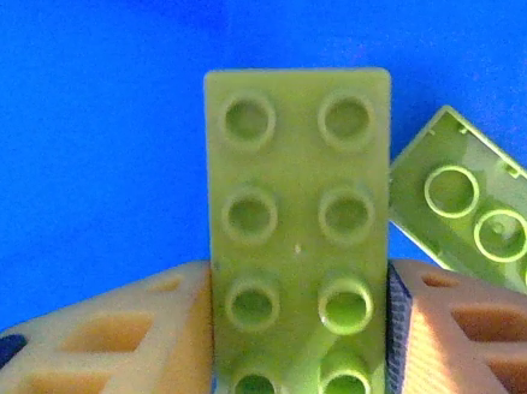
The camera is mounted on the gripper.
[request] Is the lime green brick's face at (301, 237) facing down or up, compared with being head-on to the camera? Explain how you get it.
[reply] Normal (right, down, forward): x=-0.06, y=0.34, z=-0.94
Result: down
